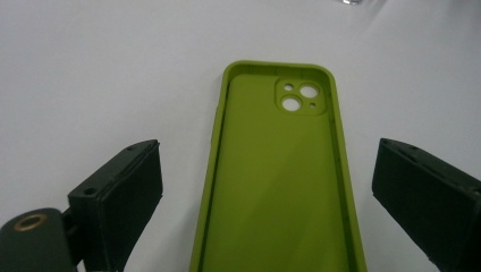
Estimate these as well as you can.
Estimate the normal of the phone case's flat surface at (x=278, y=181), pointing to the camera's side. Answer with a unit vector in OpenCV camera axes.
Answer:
(0.02, -0.54, -0.84)
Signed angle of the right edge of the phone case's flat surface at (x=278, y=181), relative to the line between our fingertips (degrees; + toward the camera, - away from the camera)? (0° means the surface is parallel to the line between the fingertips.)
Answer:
-1
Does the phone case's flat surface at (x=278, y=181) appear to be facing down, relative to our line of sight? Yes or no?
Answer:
No.
